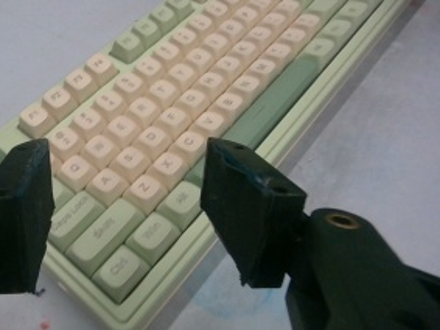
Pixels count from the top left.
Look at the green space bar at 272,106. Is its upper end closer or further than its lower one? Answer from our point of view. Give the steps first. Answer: Ends: upper 314,60; lower 235,146
Axis, lower to upper (right, down, forward): x=0.55, y=-0.63, z=0.54
Result: Further
